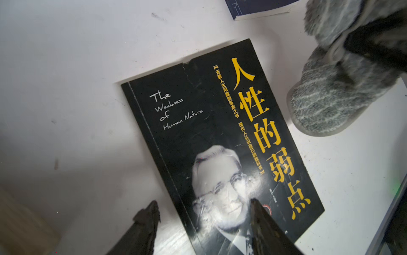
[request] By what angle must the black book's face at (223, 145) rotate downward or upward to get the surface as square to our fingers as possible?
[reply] Turn it 36 deg down.
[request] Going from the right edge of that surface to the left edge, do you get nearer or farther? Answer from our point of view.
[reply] Nearer.
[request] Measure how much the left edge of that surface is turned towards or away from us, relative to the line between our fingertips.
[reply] 18 deg towards.
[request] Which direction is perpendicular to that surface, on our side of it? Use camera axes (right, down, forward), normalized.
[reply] x=0.31, y=-0.14, z=-0.94
